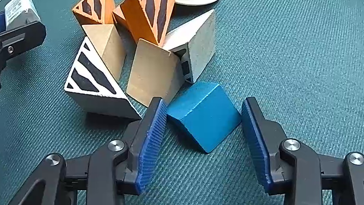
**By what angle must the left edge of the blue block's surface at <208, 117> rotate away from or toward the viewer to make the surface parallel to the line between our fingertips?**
turn it 31 degrees away from the viewer

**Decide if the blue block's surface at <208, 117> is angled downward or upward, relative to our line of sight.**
down

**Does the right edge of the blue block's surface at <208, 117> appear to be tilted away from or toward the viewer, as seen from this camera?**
away

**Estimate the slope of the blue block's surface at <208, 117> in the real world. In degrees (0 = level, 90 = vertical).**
49 degrees

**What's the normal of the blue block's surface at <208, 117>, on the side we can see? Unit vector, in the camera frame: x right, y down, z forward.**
[0.43, 0.18, -0.88]

